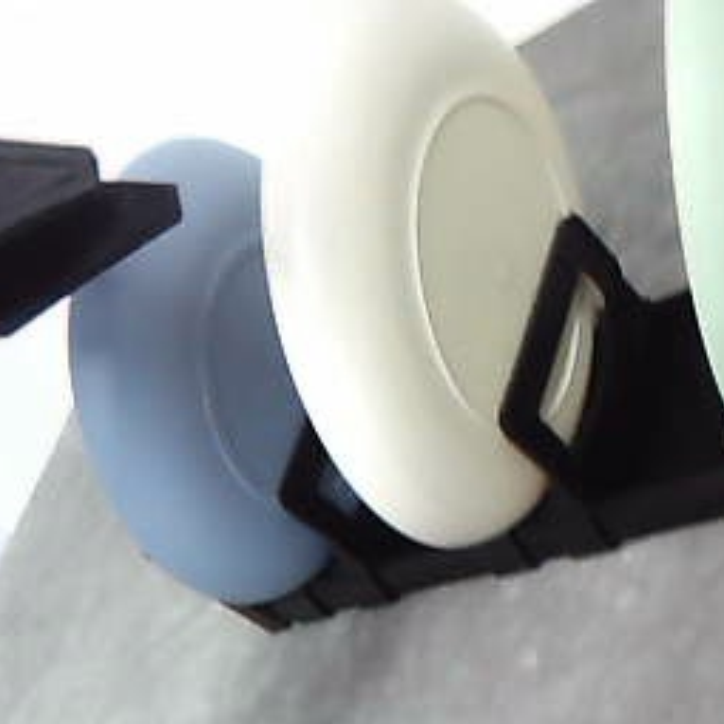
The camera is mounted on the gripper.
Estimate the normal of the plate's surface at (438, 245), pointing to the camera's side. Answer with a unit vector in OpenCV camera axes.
[0.76, -0.08, -0.64]

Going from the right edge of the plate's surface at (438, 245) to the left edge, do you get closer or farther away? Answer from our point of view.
closer

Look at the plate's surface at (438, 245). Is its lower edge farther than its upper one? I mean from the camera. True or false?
false

